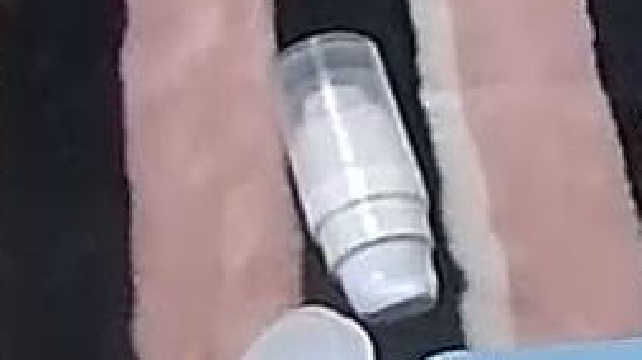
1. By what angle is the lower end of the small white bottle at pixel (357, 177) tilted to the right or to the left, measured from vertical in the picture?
Right by 16°.
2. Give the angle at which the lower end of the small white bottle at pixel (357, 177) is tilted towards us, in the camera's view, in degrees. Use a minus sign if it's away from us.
27
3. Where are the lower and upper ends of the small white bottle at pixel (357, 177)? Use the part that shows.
(397, 318) and (318, 36)
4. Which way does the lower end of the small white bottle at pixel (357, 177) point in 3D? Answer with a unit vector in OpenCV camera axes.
[0.22, 0.86, -0.46]
